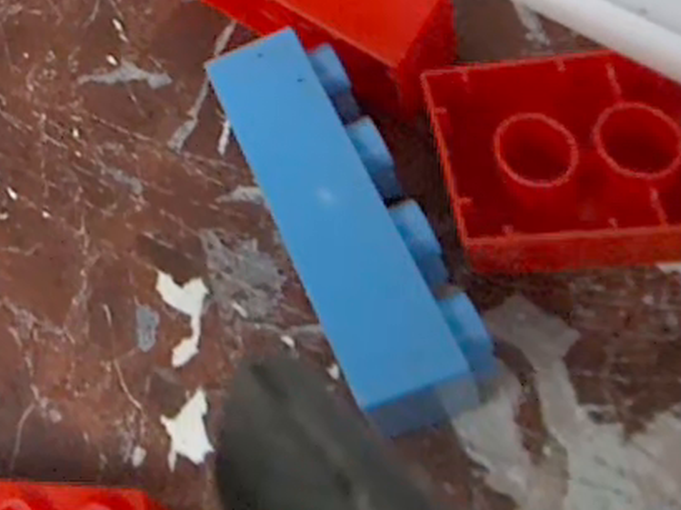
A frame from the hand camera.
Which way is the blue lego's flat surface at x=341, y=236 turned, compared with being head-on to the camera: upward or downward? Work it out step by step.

Normal (right, down, forward): (-0.14, -0.22, -0.96)
Result: Up.

